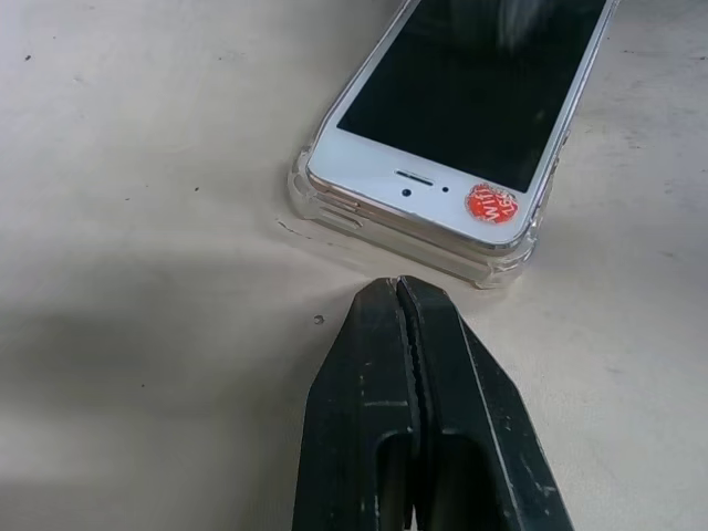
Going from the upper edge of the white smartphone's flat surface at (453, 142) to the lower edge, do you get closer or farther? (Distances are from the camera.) closer
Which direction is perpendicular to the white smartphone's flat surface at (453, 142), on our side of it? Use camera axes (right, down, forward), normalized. x=-0.01, y=-0.43, z=-0.90
